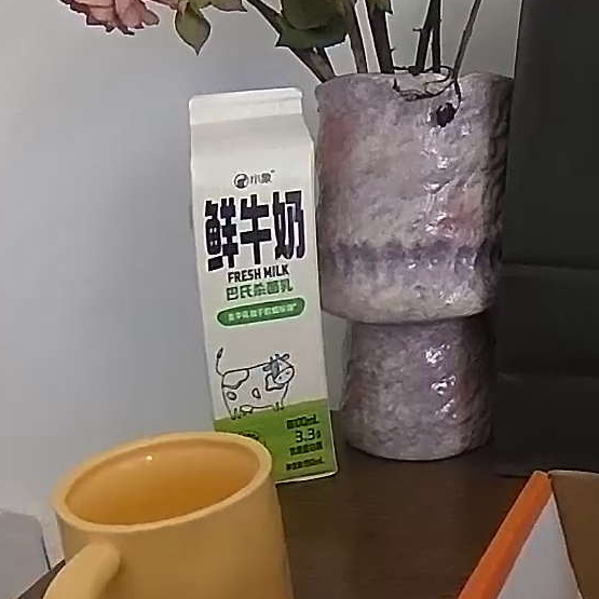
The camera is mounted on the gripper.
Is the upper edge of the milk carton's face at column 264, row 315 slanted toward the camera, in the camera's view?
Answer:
yes
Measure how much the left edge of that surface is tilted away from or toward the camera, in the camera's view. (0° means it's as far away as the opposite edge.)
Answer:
8 degrees toward the camera
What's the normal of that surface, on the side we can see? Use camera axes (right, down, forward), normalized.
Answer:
x=0.17, y=0.15, z=-0.97
